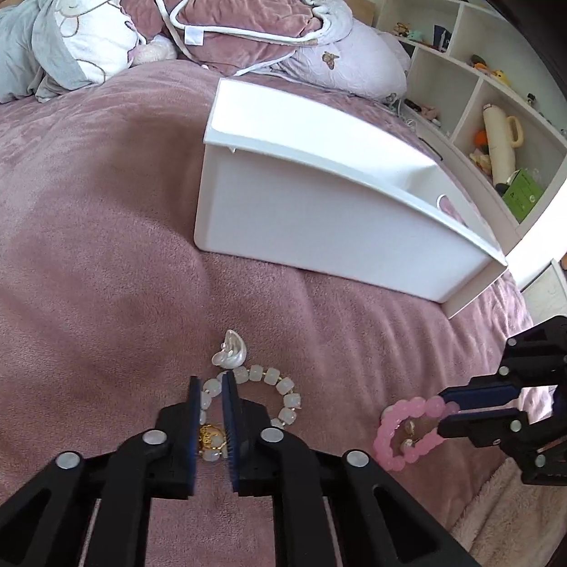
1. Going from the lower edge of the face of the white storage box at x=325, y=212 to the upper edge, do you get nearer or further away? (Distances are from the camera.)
nearer
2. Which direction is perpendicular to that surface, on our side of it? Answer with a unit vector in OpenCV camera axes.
[0.03, 0.85, -0.53]
